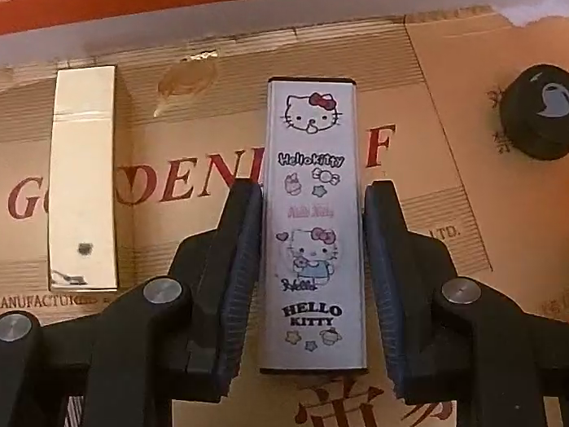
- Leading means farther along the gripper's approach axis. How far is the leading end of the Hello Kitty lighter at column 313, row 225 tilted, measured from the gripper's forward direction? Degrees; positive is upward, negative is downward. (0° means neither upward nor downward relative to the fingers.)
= 41
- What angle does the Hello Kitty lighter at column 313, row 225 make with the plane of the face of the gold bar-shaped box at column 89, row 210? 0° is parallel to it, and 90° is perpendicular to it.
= 3°
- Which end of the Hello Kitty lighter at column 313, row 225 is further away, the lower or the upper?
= upper
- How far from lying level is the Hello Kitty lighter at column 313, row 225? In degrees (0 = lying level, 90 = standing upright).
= 2°
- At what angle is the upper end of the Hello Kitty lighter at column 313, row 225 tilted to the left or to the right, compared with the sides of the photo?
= 0°
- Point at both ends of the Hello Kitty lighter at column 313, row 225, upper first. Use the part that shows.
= column 311, row 78 and column 314, row 371
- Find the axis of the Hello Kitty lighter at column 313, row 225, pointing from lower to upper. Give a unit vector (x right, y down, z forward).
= x=0.02, y=-0.96, z=0.29
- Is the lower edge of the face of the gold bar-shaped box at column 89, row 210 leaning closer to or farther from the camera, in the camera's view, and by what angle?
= closer by 14°
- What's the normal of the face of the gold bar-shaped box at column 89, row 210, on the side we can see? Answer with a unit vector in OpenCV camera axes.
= x=0.08, y=-0.23, z=-0.97
